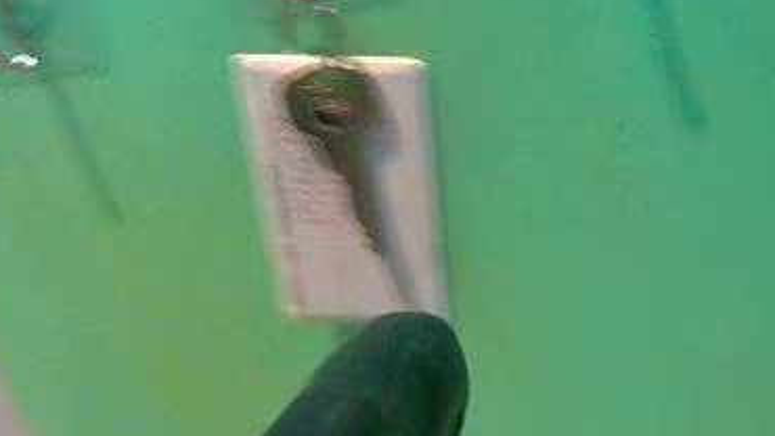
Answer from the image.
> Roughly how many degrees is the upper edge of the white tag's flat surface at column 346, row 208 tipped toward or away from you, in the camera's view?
19° toward me
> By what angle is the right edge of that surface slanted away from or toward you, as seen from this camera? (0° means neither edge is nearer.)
29° toward me
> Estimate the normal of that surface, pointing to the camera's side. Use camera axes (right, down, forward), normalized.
x=-0.43, y=0.30, z=-0.85
